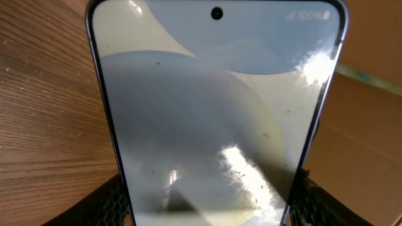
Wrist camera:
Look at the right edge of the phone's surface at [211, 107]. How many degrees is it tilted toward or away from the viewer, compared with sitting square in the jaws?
toward the viewer by 1°

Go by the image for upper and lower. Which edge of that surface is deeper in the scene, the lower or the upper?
the lower edge

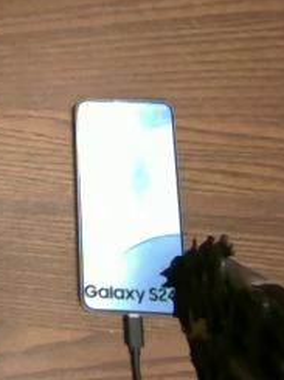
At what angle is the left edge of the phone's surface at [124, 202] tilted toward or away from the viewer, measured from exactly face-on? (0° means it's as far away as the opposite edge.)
toward the viewer by 20°

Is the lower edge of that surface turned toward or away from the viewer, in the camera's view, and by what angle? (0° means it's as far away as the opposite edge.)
toward the viewer by 3°

